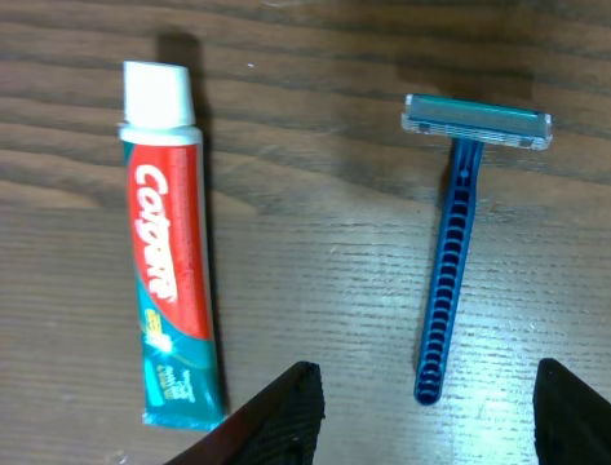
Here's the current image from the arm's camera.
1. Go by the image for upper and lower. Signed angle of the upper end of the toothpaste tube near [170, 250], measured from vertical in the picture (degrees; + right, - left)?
-4
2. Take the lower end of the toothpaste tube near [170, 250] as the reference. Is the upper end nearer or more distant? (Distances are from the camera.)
nearer
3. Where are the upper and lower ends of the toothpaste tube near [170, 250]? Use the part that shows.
[157, 63] and [184, 436]
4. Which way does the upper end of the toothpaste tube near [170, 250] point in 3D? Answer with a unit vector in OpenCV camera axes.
x=0.05, y=-0.92, z=-0.39
